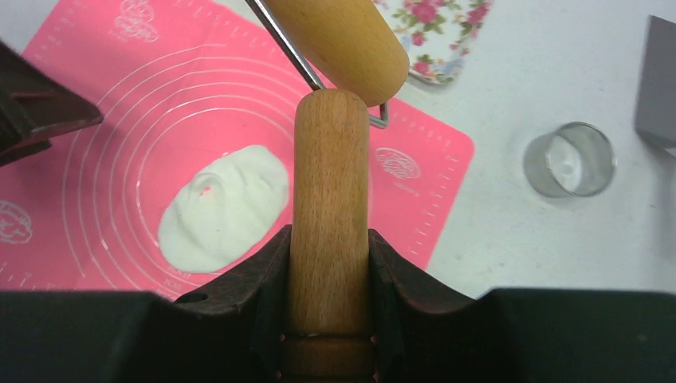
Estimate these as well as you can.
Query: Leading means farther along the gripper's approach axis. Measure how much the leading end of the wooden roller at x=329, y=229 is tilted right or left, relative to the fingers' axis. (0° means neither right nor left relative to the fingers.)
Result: 1° right
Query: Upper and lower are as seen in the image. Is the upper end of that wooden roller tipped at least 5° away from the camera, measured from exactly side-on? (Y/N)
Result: Y
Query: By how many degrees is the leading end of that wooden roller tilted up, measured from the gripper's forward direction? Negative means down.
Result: 19
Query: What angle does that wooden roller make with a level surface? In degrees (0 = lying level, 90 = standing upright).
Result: 15°
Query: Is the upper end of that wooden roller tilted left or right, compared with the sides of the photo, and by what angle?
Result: 1° right
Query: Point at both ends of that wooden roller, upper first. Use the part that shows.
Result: x=332, y=89 and x=326, y=381
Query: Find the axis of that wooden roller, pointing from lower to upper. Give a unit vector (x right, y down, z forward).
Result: x=0.01, y=-0.93, z=0.36
